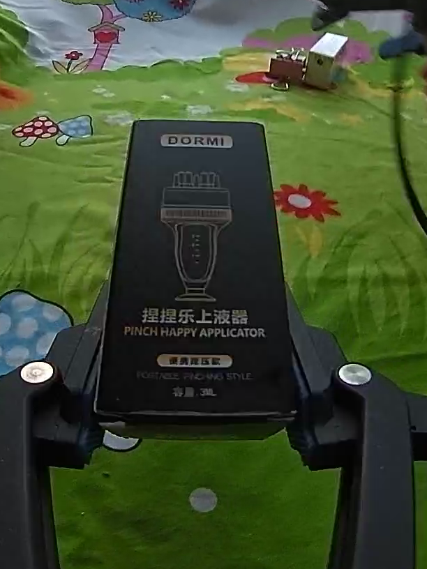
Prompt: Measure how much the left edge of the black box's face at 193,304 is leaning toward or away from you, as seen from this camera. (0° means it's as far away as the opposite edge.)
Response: Toward by 1°

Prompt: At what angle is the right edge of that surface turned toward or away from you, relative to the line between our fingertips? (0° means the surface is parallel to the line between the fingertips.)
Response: 0°

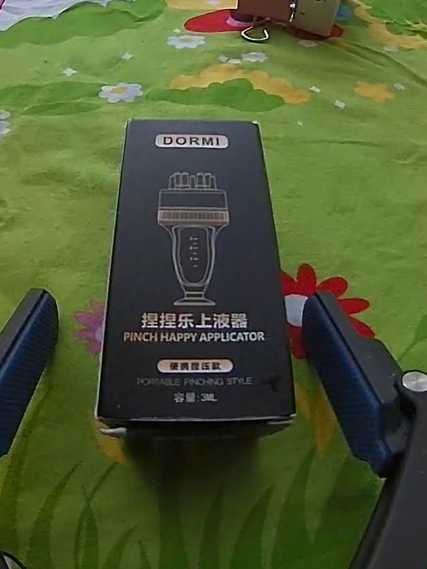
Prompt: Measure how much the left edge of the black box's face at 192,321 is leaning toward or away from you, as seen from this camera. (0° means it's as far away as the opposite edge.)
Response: Toward by 1°

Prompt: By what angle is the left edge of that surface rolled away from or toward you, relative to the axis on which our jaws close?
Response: Away by 2°

